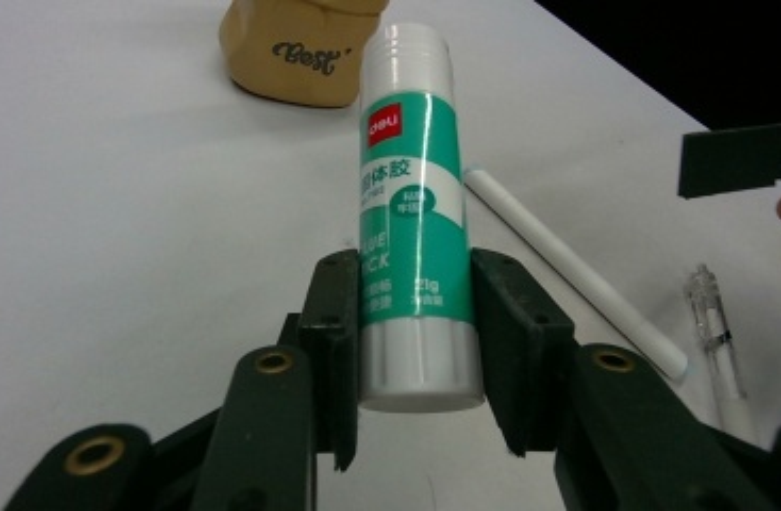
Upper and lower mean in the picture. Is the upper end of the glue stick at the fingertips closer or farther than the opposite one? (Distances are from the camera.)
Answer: farther
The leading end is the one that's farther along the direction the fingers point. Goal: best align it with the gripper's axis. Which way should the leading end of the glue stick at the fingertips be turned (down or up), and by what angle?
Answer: turn it 48 degrees down
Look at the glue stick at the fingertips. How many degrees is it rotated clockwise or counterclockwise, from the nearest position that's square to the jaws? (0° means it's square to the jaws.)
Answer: 0 degrees
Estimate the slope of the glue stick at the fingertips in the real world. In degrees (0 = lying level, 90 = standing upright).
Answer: 17 degrees
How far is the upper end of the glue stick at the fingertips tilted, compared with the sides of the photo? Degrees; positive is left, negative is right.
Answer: 2
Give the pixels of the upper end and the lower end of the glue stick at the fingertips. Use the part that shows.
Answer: (x=405, y=23) and (x=417, y=412)
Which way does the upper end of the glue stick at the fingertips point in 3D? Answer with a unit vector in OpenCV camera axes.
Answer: [-0.01, -0.92, 0.40]
